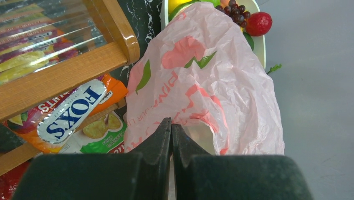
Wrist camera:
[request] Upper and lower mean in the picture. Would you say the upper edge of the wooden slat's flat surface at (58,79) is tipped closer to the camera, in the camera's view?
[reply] no
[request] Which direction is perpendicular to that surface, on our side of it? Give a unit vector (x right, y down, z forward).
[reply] (0.45, -0.14, -0.88)
